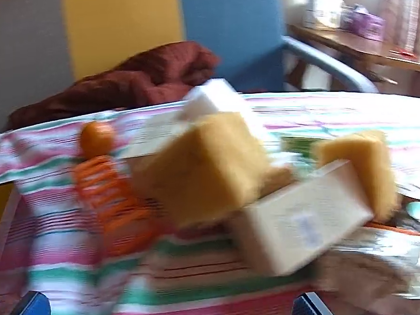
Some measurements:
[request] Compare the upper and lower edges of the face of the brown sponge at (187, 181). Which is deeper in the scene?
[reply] lower
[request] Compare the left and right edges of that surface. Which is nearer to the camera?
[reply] right
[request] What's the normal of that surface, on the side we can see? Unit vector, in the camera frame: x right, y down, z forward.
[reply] [-0.41, 0.24, -0.88]
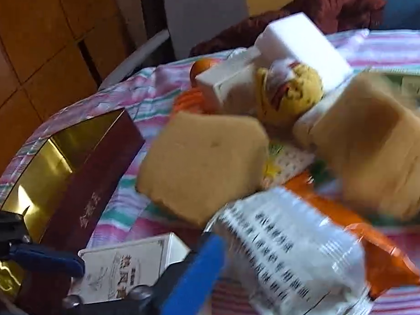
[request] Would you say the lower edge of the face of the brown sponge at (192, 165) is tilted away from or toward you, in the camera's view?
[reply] toward
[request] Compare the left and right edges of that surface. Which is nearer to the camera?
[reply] right
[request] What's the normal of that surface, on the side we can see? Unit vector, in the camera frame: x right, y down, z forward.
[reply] [-0.36, -0.52, -0.78]
